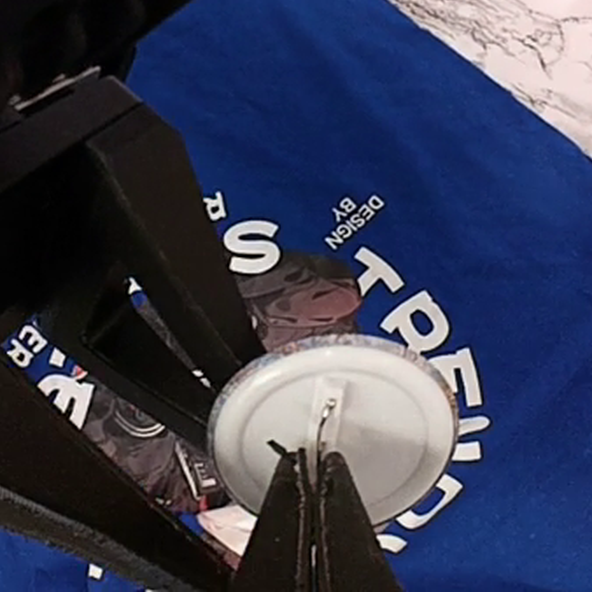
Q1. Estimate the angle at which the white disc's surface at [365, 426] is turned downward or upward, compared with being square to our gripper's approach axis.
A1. upward by 15 degrees

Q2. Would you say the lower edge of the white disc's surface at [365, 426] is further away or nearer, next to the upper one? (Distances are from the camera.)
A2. further away

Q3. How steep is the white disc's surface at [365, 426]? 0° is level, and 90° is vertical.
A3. 40 degrees

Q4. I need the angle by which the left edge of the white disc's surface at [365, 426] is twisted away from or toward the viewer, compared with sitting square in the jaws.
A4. toward the viewer by 3 degrees

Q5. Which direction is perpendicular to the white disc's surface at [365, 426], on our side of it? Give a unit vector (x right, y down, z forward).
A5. [0.03, 0.38, -0.93]

